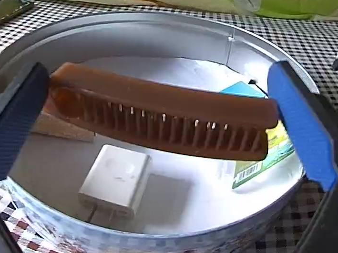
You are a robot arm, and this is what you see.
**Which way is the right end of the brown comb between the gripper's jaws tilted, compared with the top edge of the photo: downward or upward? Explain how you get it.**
Ends: right x=275, y=134; left x=48, y=85
Result: down

